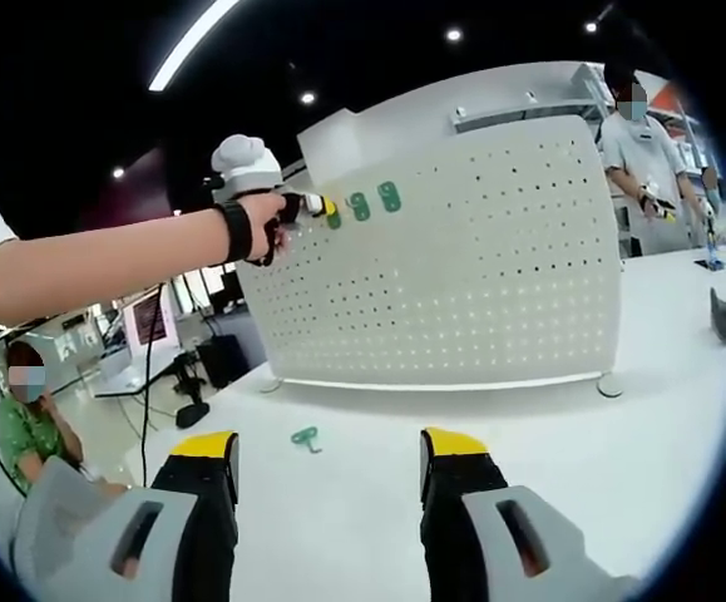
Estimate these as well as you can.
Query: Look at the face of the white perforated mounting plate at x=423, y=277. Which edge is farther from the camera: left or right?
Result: The left edge.
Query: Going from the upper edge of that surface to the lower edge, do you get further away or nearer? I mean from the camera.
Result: Further away.
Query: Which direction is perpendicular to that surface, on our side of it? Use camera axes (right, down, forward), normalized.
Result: [-0.44, 0.31, -0.84]
